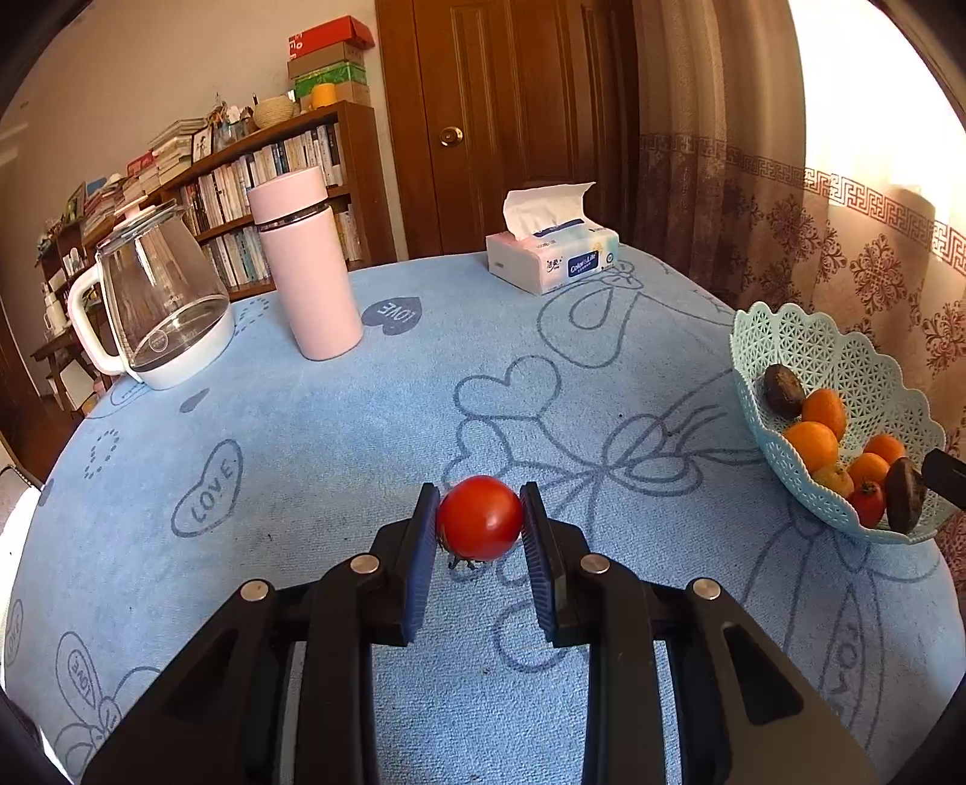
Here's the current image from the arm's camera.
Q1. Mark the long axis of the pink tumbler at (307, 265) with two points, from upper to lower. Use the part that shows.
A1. (285, 173) and (335, 356)

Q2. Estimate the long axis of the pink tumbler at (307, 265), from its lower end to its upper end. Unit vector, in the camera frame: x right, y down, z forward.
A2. (-0.06, -0.76, -0.64)

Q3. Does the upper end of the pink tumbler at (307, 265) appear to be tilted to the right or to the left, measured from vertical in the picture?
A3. left

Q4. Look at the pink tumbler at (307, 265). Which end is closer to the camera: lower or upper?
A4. upper

